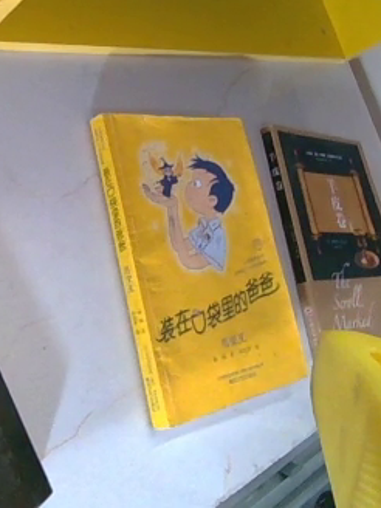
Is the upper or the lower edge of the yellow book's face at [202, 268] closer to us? Lower.
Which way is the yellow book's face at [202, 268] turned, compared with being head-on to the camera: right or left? Right.
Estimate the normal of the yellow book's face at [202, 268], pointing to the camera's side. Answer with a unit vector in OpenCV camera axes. [0.65, -0.22, -0.73]
